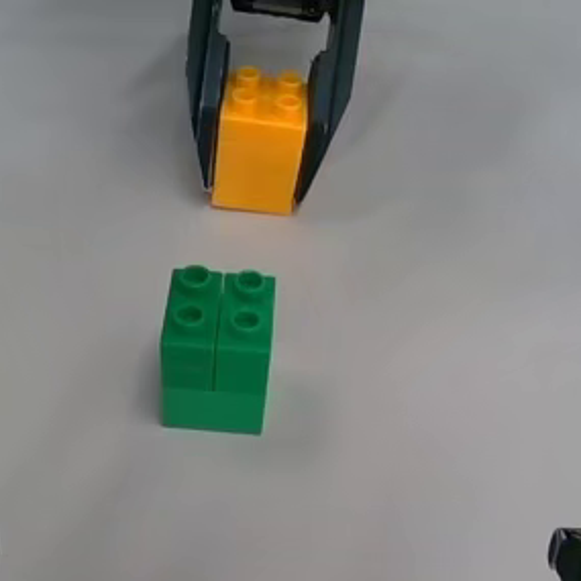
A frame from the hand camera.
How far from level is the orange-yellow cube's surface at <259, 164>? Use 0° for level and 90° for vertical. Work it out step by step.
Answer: Normal (right, down, forward): (-0.06, 0.62, -0.78)
Up: (0.10, -0.75, -0.65)
Result: 88 degrees
